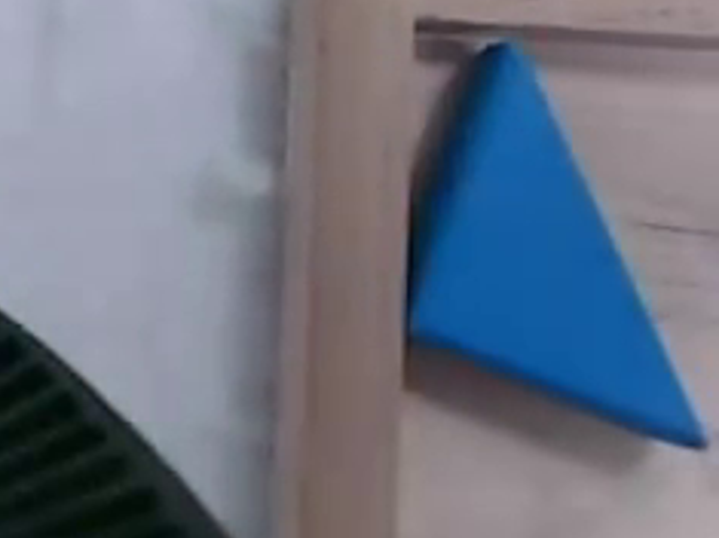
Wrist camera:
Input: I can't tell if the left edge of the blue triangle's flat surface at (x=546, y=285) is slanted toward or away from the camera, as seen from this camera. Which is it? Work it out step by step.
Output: Normal (right, down, forward): (0.40, 0.03, -0.92)
Result: toward the camera
